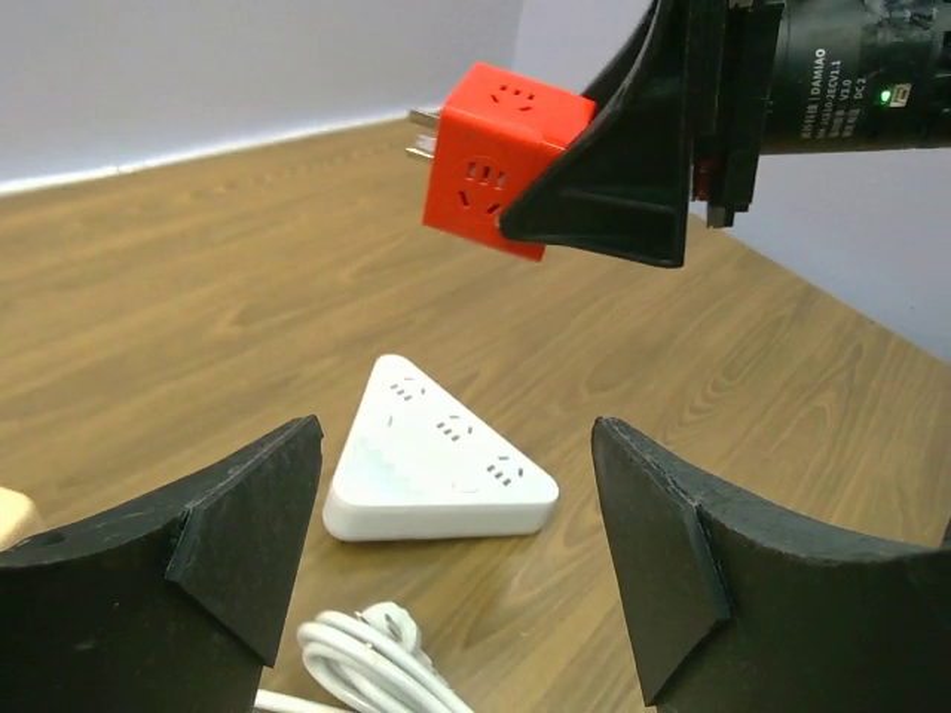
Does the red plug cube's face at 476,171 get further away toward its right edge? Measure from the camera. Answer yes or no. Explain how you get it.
Normal (right, down, forward): (-0.30, 0.63, -0.71)
Result: No.
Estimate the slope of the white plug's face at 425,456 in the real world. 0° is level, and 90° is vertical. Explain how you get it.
Normal (right, down, forward): (0.30, -0.77, -0.56)
Up: (0.20, -0.70, -0.68)
Result: 10 degrees.
